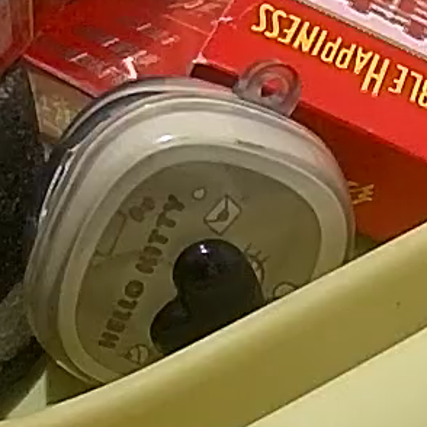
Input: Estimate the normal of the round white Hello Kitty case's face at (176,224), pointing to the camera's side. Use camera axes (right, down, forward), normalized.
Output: x=0.15, y=0.43, z=-0.89
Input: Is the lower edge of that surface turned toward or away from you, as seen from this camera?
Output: Away from me
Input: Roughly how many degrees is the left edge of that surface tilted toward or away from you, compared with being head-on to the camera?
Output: 7 deg toward me
